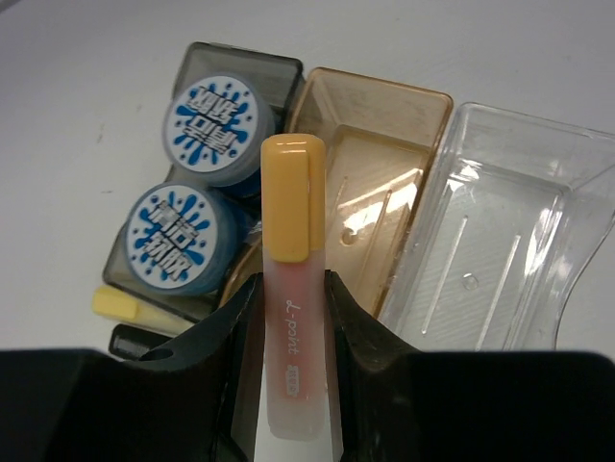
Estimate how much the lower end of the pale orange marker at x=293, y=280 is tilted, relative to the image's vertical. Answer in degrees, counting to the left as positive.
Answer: 0
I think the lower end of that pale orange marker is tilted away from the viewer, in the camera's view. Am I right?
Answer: yes
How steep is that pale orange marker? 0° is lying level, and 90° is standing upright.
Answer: 21°
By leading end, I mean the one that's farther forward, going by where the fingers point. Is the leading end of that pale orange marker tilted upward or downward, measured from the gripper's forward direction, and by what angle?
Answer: 52° upward
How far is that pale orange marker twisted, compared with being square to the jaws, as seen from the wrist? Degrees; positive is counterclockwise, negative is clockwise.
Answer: -1
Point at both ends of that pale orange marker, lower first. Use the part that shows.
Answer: x=294, y=439 and x=293, y=134
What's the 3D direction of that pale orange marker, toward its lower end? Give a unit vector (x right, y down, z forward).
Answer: (-0.01, 0.98, 0.20)
